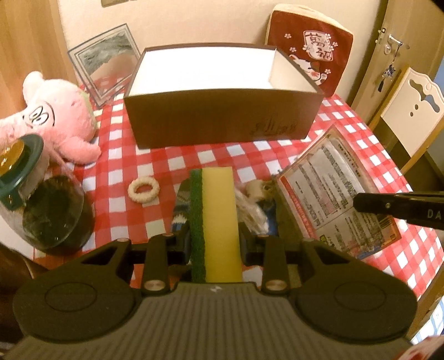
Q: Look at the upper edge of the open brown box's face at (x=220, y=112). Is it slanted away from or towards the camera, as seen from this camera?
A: towards the camera
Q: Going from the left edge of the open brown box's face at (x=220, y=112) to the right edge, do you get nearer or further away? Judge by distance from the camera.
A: further away
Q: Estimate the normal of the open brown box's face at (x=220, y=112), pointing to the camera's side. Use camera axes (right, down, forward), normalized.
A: x=0.15, y=0.83, z=-0.54
